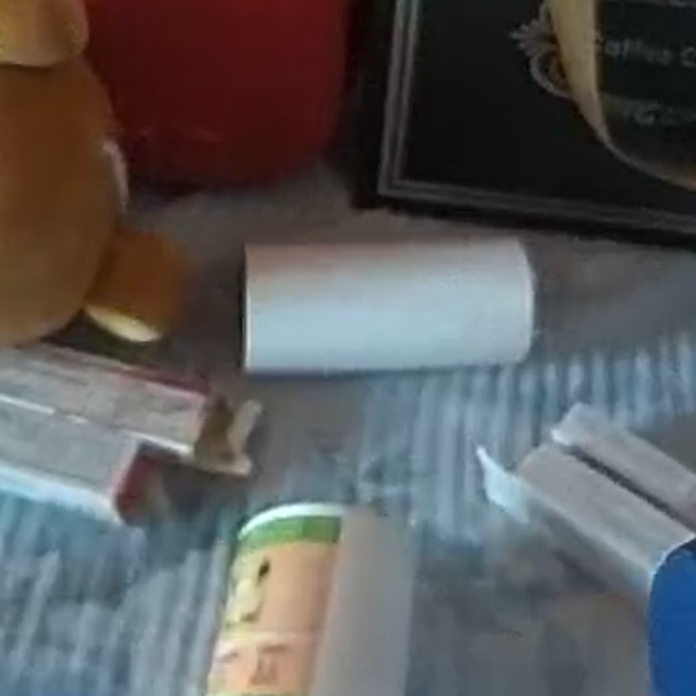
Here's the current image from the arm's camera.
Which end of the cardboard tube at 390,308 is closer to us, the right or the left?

Left.

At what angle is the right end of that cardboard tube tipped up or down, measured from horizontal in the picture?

Up by 2 degrees.

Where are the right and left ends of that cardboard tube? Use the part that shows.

534,303 and 247,312

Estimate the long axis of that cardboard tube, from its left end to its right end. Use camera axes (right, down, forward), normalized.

[0.99, -0.03, 0.10]

